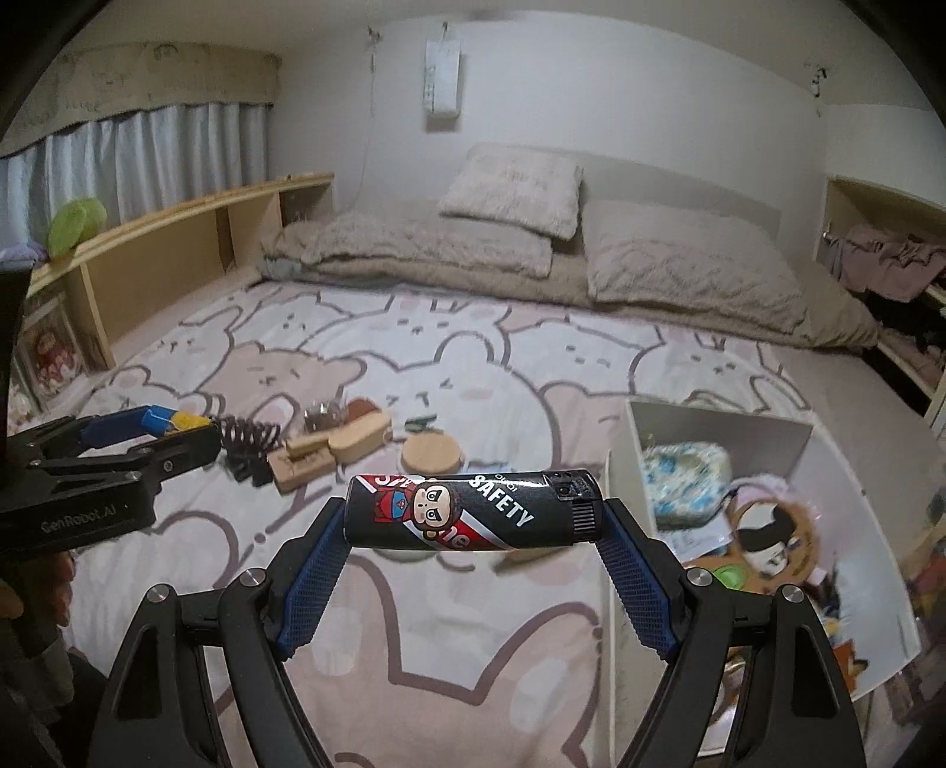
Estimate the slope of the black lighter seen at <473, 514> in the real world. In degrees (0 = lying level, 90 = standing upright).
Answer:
3°
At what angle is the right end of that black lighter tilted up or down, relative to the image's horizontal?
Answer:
1° up
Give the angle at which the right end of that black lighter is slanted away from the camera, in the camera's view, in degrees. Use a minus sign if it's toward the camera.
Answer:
-1
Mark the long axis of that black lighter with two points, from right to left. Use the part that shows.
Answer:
<602, 506> and <345, 513>
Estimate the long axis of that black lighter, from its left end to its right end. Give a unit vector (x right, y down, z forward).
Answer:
(1.00, -0.03, -0.01)
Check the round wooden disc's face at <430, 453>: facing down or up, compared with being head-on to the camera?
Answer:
Up
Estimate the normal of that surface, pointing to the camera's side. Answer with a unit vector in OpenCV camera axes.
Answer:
(0.08, -0.85, -0.52)
